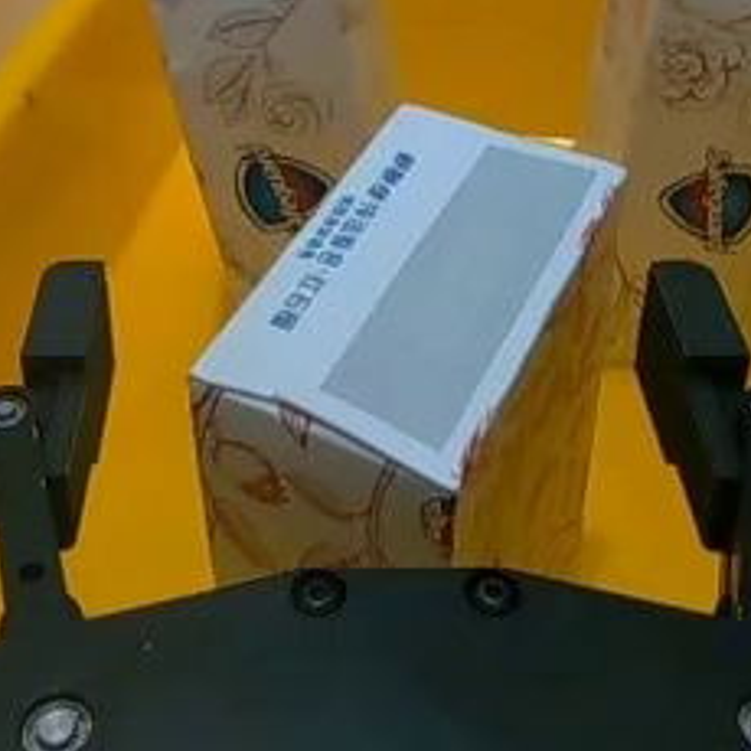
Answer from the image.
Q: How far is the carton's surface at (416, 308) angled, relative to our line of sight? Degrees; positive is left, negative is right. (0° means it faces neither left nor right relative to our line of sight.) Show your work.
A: Normal (right, down, forward): (-0.02, -0.66, -0.75)
Result: 0
